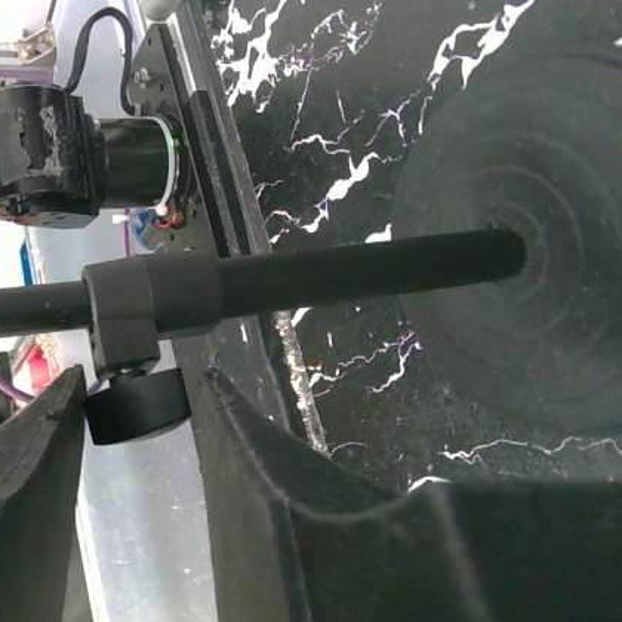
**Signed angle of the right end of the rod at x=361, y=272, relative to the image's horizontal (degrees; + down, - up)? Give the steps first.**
Ends: right x=525, y=249; left x=221, y=292
Result: -8

